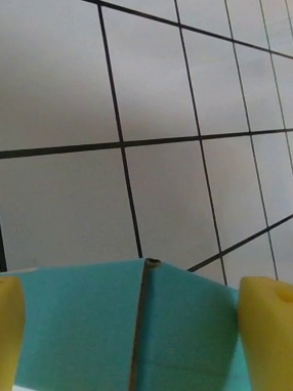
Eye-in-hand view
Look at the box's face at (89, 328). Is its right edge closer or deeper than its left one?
closer
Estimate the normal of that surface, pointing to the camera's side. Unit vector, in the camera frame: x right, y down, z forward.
(-0.56, -0.19, -0.81)
